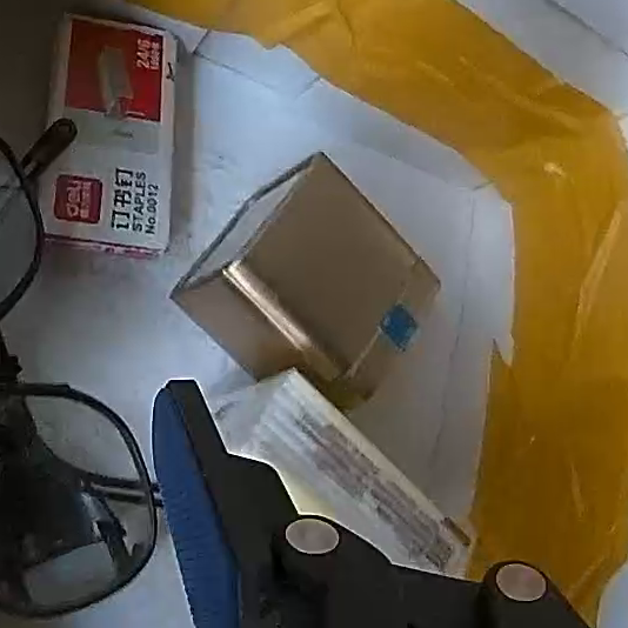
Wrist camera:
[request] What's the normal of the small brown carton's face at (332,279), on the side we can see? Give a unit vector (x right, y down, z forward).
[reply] (0.50, -0.13, -0.86)
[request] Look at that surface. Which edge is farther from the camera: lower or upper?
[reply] the upper edge
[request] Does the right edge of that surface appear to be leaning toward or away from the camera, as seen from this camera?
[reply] away from the camera
